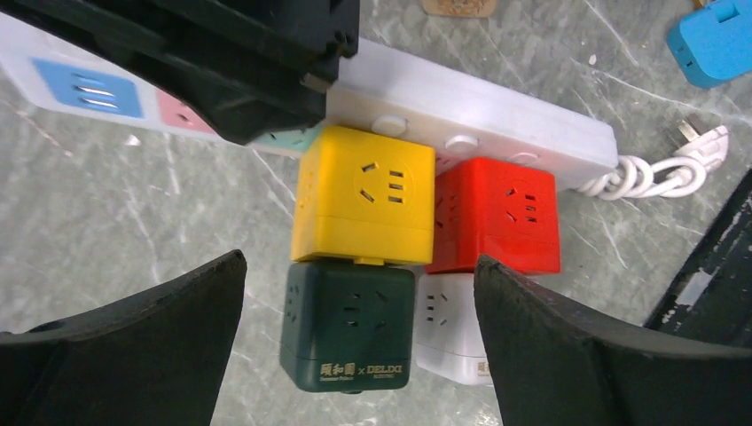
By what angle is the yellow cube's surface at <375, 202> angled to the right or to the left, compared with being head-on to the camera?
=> 20 degrees right
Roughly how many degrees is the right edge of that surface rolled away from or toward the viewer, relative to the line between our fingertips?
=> 19 degrees away
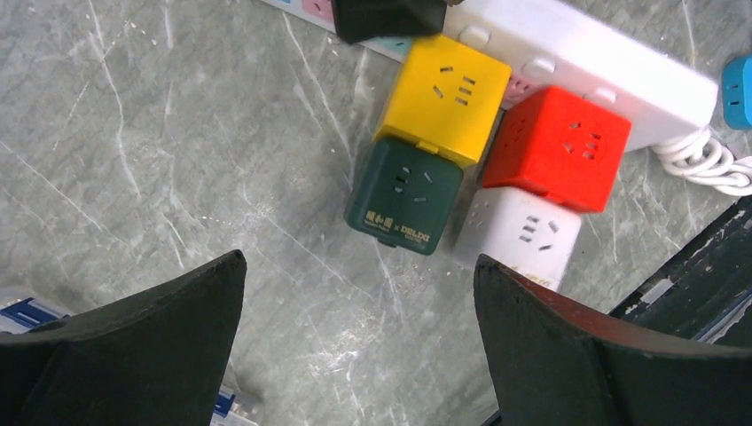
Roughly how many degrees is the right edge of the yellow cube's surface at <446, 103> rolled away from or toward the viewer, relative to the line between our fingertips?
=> 6 degrees away
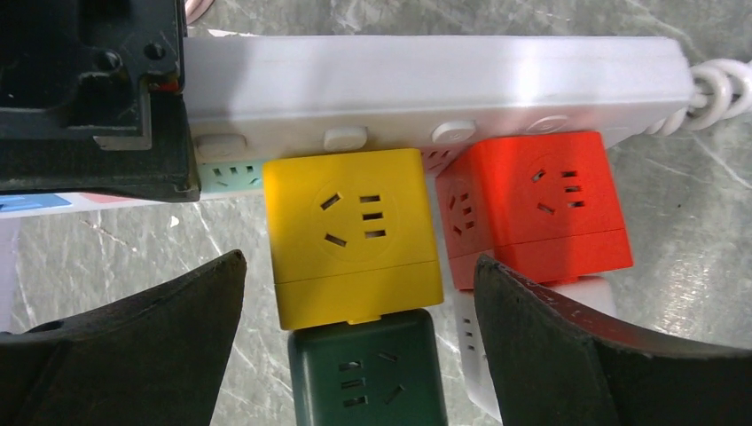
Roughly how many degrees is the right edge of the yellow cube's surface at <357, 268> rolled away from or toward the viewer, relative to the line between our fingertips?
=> 9 degrees away
